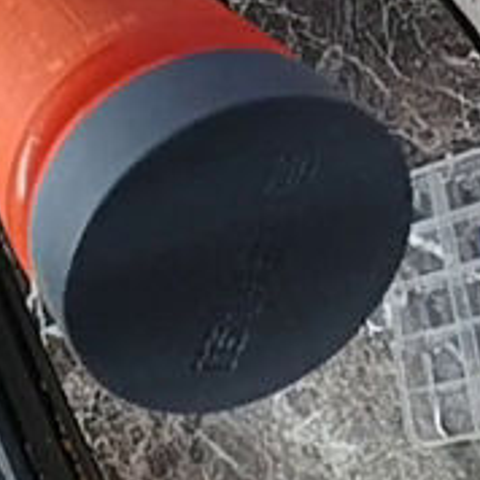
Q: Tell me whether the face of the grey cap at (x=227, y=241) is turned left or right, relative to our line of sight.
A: Right.
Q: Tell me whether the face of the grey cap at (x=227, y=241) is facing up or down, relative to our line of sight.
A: Down.
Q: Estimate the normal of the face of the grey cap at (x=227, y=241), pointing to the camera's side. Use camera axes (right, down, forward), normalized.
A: [0.42, 0.50, -0.76]
